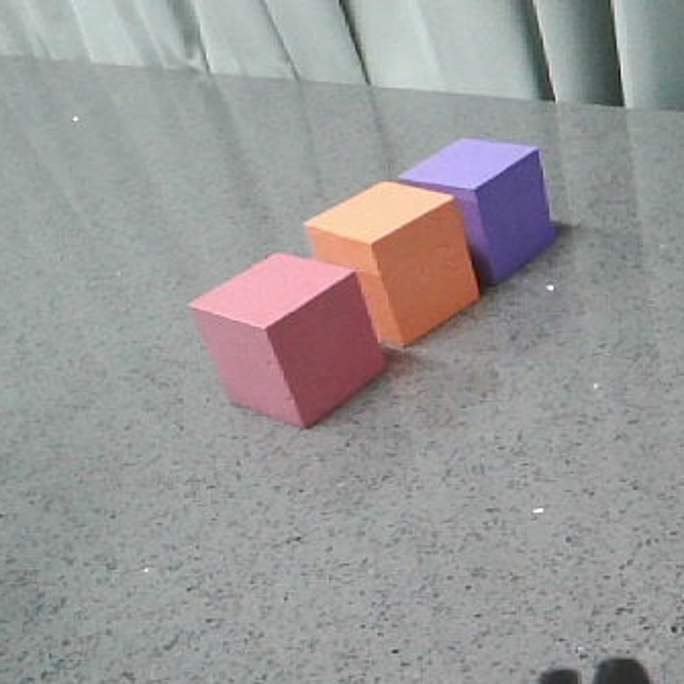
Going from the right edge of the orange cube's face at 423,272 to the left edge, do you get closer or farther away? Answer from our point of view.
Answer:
closer
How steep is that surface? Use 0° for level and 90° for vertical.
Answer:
88°
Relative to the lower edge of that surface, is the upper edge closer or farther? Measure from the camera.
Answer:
closer
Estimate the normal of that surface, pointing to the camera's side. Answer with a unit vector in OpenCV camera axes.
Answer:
[0.57, 0.21, -0.80]
